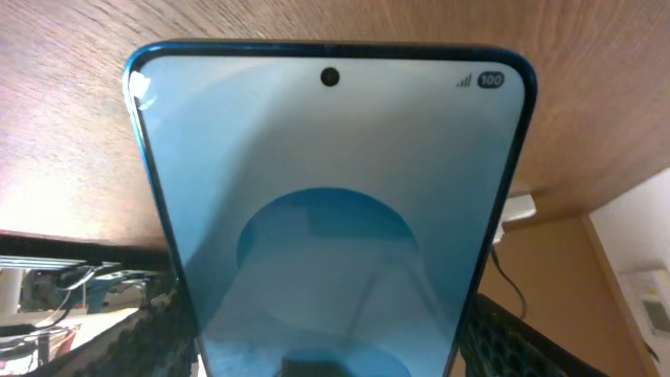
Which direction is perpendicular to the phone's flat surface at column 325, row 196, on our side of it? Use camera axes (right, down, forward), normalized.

[0.00, 0.48, -0.88]

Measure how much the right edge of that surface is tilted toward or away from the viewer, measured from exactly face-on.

2° toward

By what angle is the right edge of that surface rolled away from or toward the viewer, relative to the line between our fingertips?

0°

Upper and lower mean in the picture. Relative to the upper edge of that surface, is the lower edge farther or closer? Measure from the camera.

farther

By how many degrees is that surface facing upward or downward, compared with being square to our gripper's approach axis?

3° down

